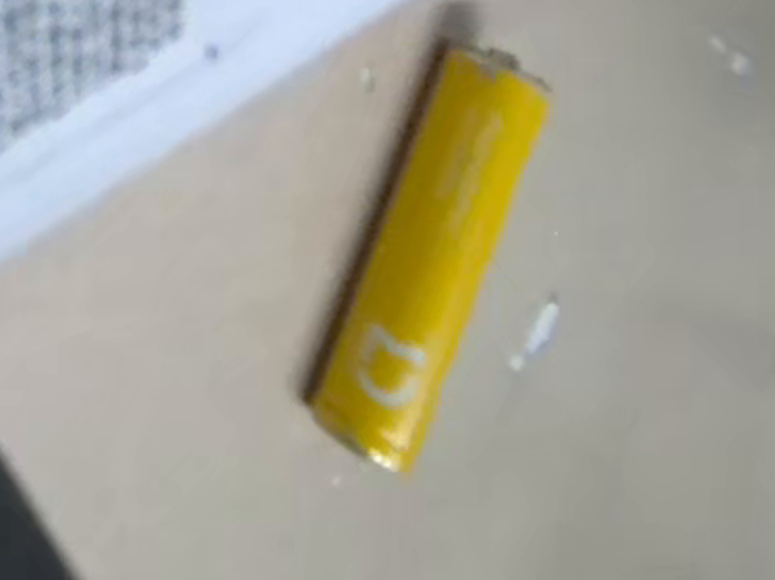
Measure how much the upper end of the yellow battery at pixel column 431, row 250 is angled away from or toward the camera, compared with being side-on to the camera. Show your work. Ends: upper column 504, row 55; lower column 356, row 451
Axis, lower to upper (right, down, forward): [0.42, -0.90, -0.12]
Result: Toward the camera by 5 deg
